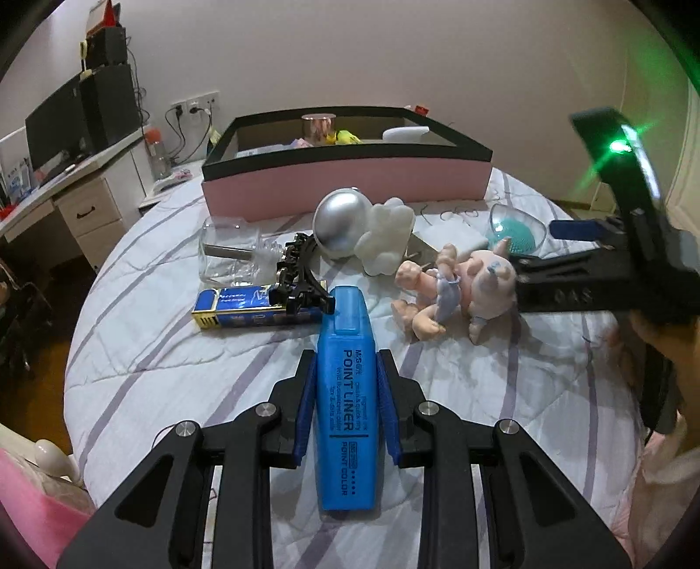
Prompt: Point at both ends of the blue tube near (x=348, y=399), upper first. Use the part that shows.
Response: (x=349, y=286) and (x=346, y=510)

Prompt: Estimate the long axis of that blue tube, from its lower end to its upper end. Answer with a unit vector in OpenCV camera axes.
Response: x=0.01, y=-0.78, z=0.62

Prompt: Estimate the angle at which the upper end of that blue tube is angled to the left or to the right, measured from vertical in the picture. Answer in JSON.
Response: {"direction": "right", "degrees": 1}

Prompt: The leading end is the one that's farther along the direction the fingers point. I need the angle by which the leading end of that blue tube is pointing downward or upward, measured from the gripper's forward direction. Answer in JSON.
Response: {"direction": "up", "degrees": 37}

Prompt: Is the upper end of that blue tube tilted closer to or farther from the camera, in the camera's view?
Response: Farther.

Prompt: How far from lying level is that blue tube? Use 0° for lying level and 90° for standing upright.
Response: 6 degrees.

